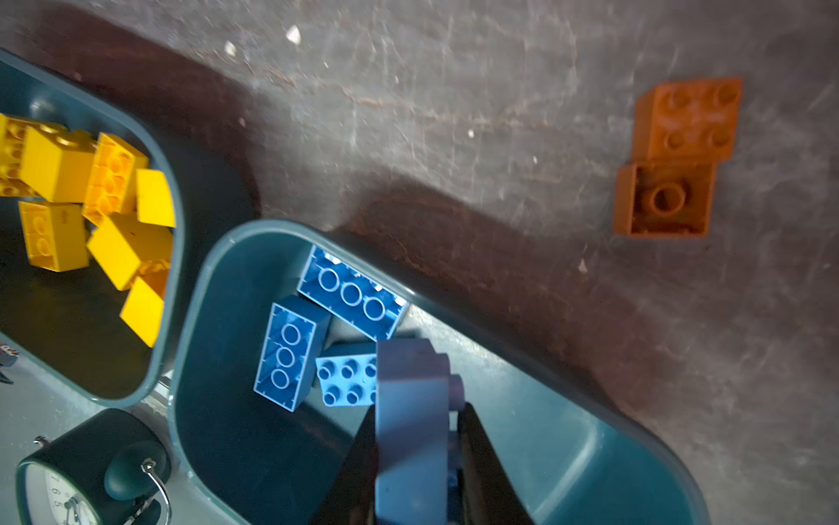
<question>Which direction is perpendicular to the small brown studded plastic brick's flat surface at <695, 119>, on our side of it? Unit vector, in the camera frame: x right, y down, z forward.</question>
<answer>(-0.27, 0.13, -0.95)</answer>
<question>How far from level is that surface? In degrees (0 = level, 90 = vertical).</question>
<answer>5 deg.</answer>
